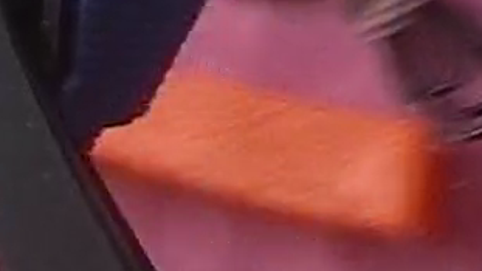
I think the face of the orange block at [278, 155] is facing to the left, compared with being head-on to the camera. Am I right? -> yes
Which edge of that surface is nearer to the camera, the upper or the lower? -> lower
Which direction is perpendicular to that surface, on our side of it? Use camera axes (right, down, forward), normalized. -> x=-0.30, y=-0.16, z=-0.94
